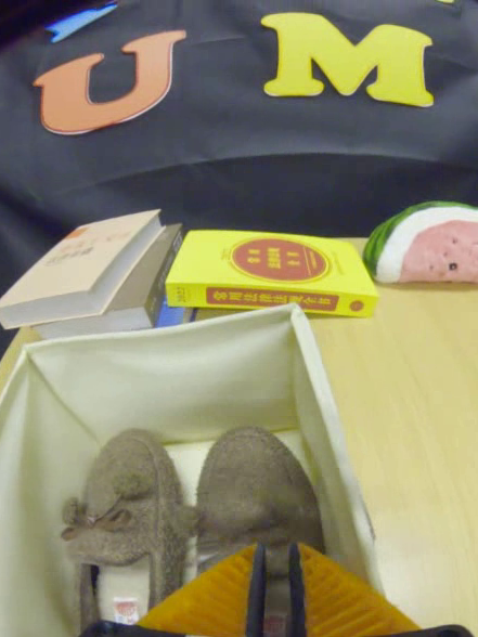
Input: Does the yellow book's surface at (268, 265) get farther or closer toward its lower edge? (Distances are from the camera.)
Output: Closer
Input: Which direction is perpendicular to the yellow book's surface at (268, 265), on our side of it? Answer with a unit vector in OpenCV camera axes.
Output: (0.04, -0.75, -0.66)
